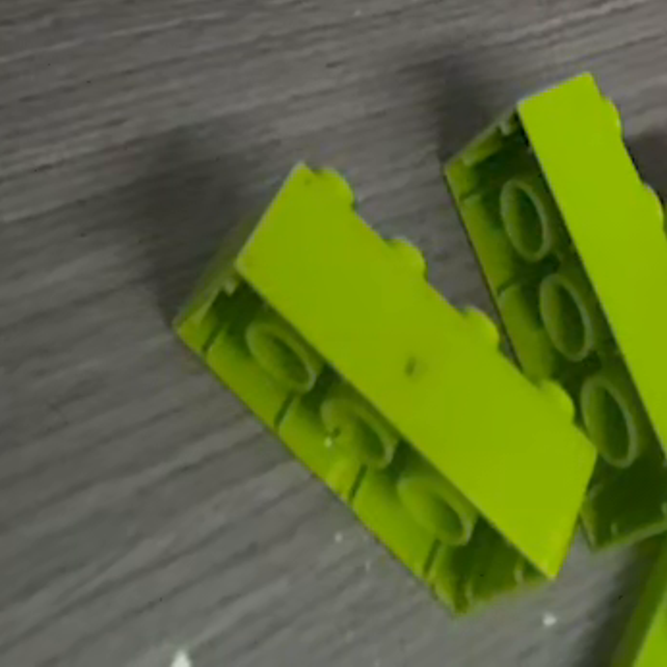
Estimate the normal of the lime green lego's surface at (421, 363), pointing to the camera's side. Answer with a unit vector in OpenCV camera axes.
[0.38, -0.22, -0.90]
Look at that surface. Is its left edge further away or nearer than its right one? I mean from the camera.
nearer
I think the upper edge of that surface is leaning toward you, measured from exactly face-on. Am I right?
no
